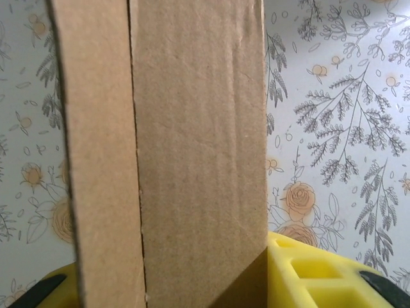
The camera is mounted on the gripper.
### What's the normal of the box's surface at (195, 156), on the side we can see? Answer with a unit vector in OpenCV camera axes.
[0.26, 0.08, -0.96]

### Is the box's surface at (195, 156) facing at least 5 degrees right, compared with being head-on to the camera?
Yes

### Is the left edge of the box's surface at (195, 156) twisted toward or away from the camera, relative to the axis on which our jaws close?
Toward

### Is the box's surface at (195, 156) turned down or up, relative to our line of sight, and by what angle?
Down by 5 degrees

